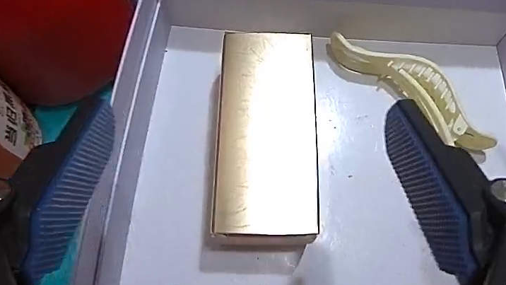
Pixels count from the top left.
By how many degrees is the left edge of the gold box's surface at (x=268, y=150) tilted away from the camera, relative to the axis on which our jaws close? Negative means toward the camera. 0
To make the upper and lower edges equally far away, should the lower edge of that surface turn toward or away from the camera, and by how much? turn it 16° away from the camera
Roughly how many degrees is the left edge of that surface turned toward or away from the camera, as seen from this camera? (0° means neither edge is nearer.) 3° toward the camera
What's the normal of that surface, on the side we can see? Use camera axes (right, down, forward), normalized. [0.02, -0.30, -0.95]
